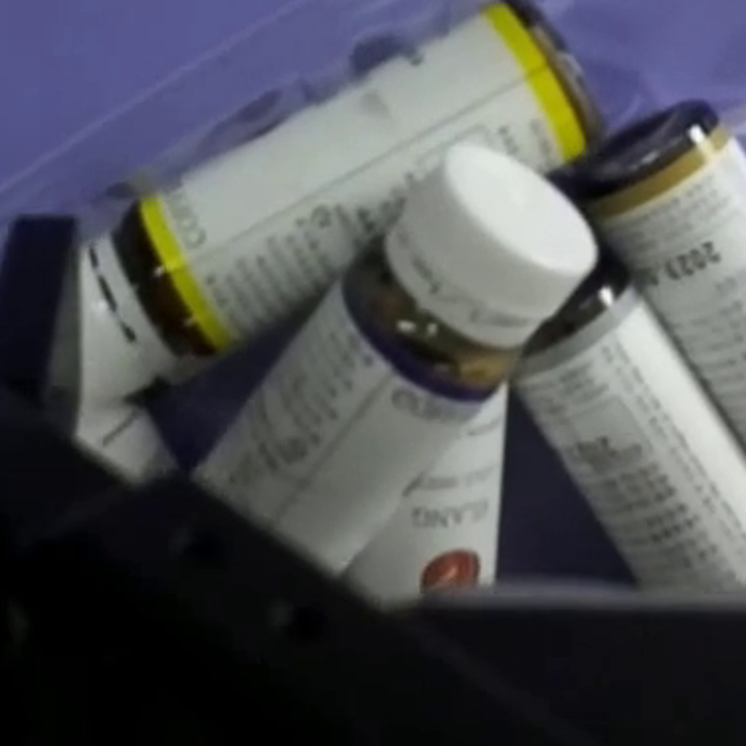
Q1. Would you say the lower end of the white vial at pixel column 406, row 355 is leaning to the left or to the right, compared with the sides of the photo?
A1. To the left.

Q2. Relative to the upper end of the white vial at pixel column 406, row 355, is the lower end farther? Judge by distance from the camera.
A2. Yes.

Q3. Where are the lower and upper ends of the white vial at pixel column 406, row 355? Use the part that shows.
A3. column 271, row 537 and column 538, row 176

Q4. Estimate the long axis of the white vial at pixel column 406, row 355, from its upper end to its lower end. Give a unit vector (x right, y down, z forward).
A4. (-0.53, 0.71, 0.46)

